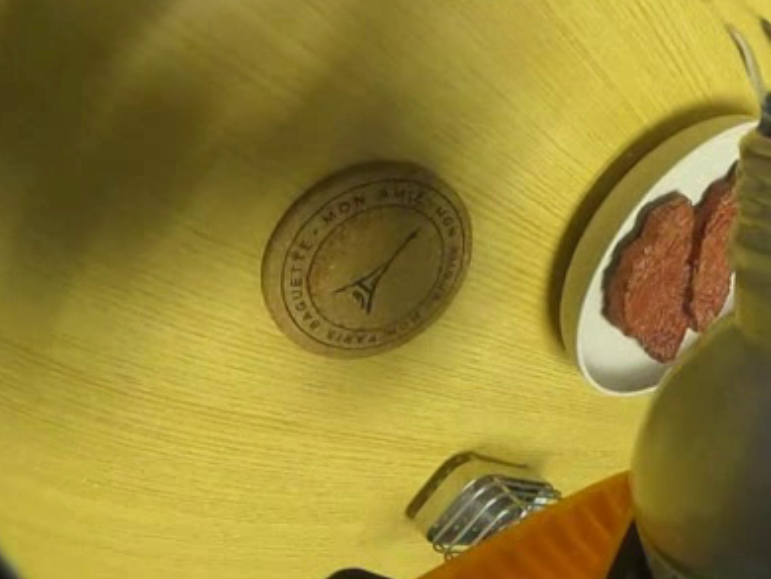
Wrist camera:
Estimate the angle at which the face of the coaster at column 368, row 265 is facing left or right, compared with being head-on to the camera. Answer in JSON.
{"direction": "right", "degrees": 28}

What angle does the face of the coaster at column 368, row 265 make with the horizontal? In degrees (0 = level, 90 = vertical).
0°

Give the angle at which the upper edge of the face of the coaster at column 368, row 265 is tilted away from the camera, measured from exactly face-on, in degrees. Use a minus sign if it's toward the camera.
-31

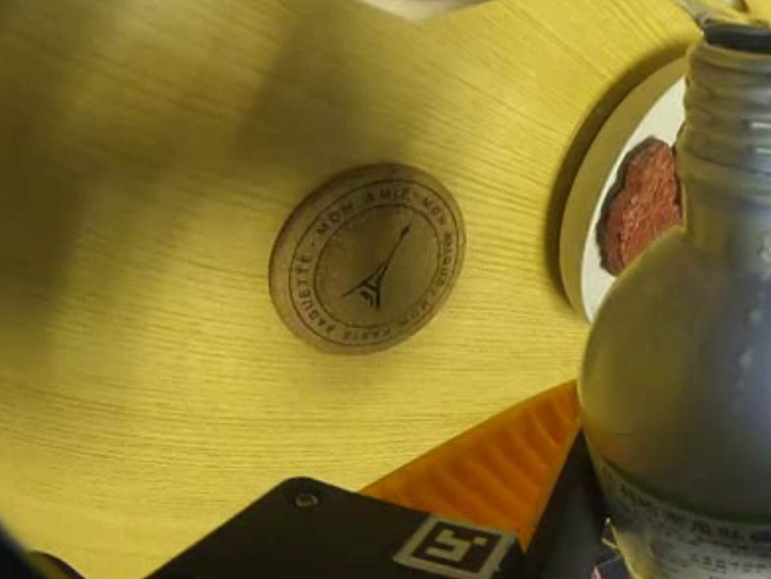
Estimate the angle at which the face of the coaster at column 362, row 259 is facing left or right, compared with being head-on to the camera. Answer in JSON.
{"direction": "right", "degrees": 32}

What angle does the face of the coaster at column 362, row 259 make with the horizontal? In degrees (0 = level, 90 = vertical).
1°

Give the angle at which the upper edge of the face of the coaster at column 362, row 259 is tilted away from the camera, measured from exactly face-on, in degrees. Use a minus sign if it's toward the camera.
-29

